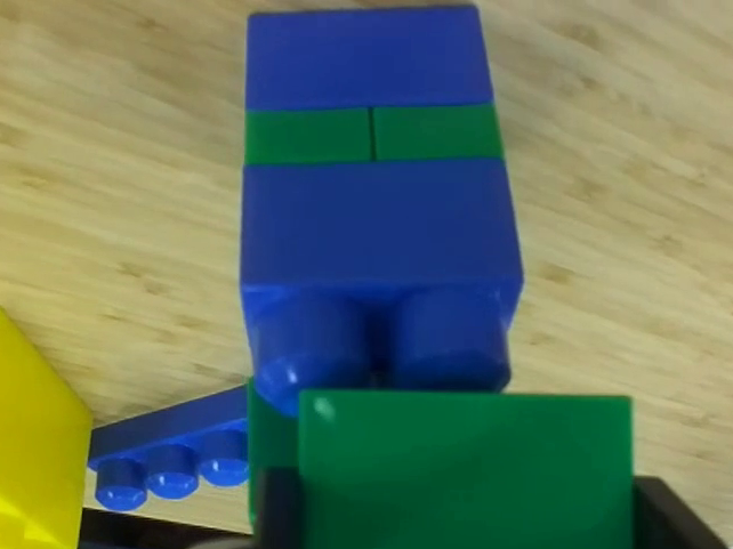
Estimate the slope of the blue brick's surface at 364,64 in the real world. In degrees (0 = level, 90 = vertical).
86 deg
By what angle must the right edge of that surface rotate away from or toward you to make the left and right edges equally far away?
0 deg
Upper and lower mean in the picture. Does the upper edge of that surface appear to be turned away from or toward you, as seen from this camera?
away
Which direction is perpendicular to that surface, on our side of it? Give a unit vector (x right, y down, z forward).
x=0.00, y=-0.58, z=-0.81
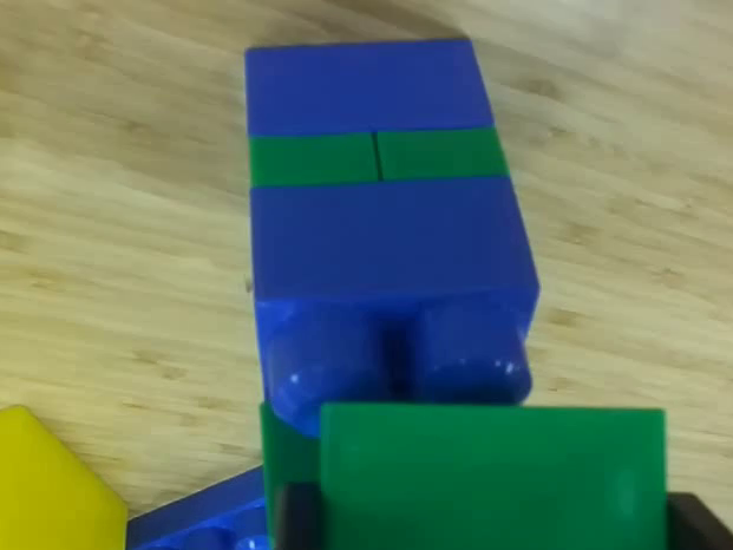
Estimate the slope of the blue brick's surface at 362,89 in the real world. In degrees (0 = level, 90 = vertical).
90 deg
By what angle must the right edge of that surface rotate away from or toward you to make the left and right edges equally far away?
turn it 1 deg toward me
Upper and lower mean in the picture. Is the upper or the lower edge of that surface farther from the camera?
upper
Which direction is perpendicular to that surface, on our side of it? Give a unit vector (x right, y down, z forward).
x=0.02, y=-0.70, z=-0.72
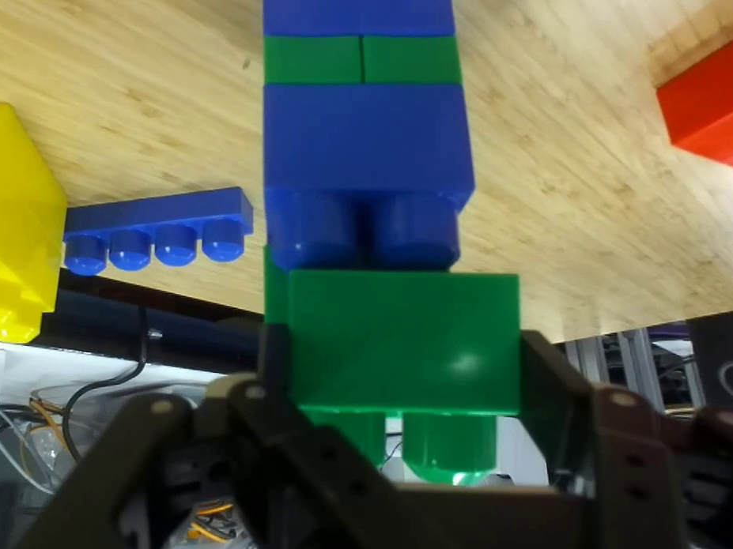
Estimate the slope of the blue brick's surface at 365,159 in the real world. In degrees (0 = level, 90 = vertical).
86 deg
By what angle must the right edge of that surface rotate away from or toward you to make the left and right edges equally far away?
turn it 2 deg toward me
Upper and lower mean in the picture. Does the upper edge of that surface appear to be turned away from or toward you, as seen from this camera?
away
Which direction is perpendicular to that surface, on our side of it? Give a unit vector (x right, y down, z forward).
x=0.04, y=-0.29, z=-0.95
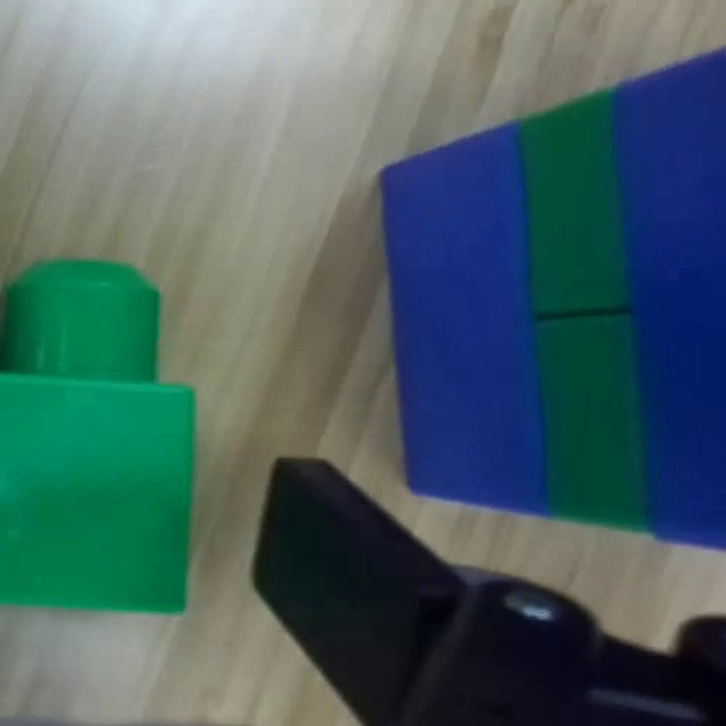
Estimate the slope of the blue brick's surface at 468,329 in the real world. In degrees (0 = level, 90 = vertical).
90 deg
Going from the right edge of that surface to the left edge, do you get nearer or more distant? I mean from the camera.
more distant
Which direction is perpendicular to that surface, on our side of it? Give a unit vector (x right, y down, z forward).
x=-0.88, y=0.06, z=-0.48
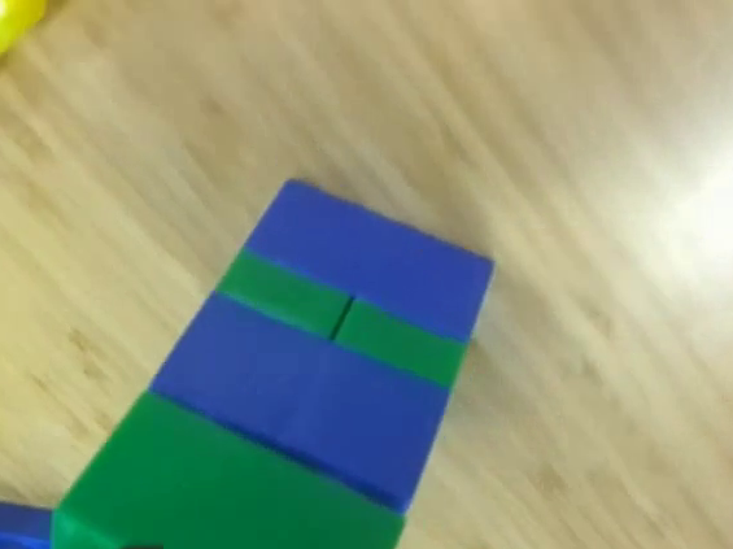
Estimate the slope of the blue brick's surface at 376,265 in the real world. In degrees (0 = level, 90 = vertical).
84 deg
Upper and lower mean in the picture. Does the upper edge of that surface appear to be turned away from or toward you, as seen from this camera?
away
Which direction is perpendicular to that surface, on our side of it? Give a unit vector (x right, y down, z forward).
x=0.25, y=-0.71, z=-0.66
